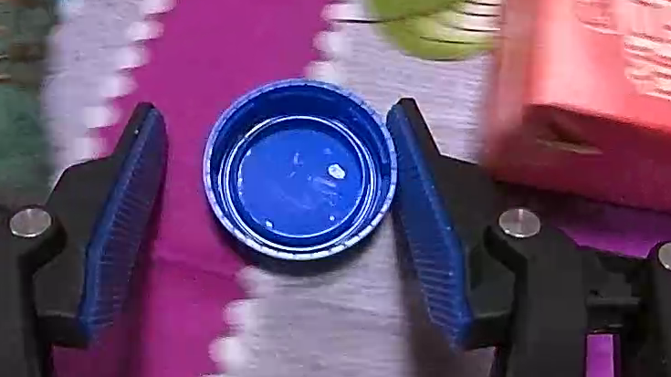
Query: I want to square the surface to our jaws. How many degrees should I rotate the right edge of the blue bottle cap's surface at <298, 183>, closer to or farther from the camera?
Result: turn it farther from the camera by 6 deg
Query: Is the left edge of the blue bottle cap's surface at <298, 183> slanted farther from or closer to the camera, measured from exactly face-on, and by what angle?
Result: farther by 3 deg
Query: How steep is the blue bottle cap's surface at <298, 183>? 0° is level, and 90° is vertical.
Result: 7 deg
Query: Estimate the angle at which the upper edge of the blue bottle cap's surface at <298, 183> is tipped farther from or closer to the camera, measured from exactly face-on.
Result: farther by 11 deg
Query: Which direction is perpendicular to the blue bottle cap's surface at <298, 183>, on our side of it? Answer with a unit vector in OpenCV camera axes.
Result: (0.00, -0.19, -0.98)
